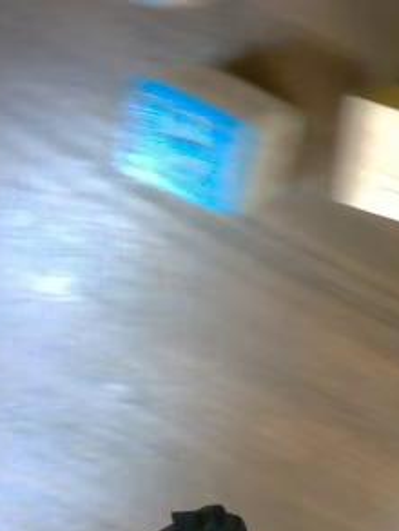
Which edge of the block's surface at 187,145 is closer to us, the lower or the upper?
Upper.
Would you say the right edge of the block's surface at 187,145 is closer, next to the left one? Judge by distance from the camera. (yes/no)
Yes.
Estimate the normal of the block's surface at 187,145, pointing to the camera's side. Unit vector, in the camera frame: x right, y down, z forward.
(-0.47, 0.41, -0.79)
